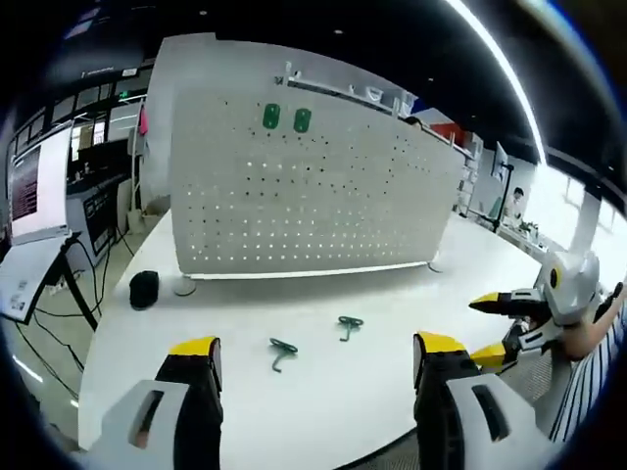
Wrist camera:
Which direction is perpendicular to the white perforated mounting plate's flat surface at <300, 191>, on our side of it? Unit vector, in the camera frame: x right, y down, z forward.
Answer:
x=0.31, y=0.43, z=-0.85
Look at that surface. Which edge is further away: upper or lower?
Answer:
Lower
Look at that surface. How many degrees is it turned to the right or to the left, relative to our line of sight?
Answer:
15° right
